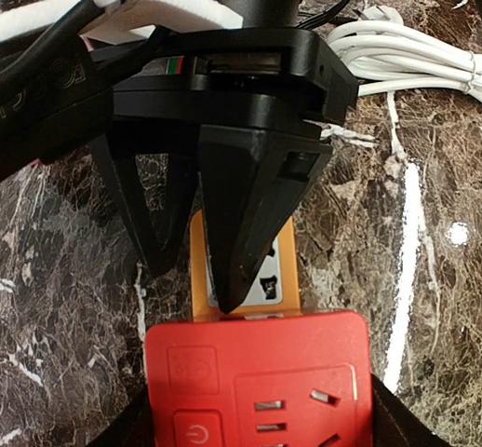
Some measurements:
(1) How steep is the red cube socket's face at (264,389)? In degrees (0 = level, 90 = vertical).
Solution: 6 degrees.
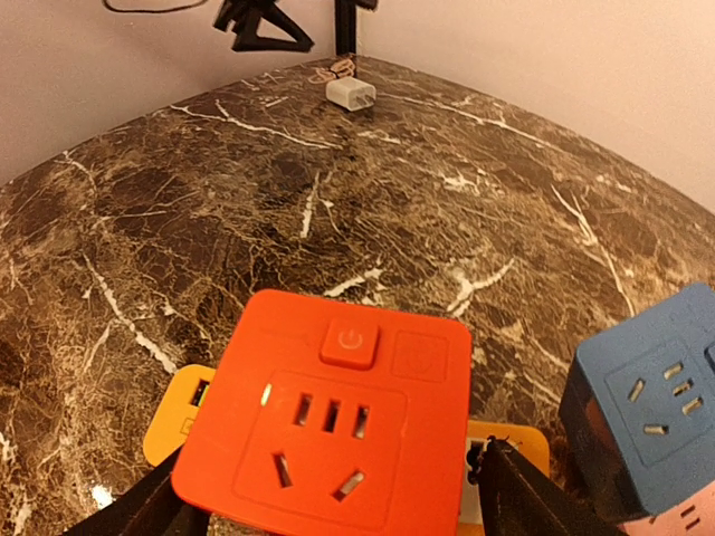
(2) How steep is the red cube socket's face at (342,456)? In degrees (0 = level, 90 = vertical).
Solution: 1 degree.
